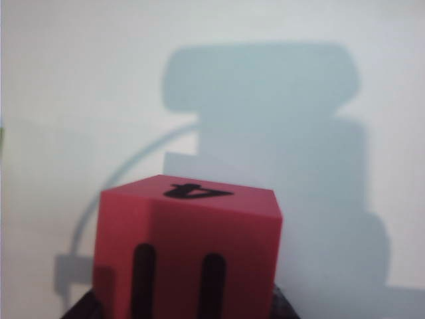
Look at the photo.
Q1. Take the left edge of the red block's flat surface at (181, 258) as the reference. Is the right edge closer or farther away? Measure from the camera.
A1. closer

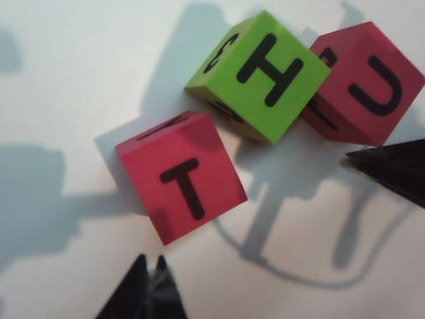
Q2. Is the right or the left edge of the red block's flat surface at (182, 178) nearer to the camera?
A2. left

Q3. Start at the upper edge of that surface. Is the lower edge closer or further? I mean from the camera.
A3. further

